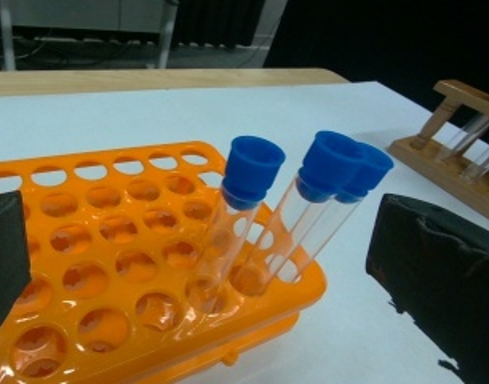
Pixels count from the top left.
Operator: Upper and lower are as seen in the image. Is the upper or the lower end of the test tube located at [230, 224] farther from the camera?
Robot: Lower
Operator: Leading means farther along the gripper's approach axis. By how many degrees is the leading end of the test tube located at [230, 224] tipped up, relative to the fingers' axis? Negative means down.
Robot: -65
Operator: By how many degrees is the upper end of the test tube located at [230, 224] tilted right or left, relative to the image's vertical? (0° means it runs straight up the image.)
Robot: 21° right
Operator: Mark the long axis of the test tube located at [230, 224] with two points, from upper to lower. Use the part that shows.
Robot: [263, 139] and [197, 309]
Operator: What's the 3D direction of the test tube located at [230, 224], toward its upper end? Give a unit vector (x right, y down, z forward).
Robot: (0.27, -0.72, -0.64)
